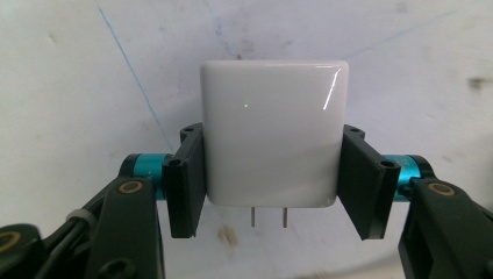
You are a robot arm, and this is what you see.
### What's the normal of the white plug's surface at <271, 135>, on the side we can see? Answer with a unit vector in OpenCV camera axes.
[-0.02, 0.26, -0.97]

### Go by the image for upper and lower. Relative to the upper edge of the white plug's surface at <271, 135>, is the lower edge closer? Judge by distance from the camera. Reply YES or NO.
NO

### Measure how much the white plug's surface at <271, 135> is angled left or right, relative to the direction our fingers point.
left by 1 deg

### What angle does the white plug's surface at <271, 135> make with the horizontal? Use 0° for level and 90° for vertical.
2 deg

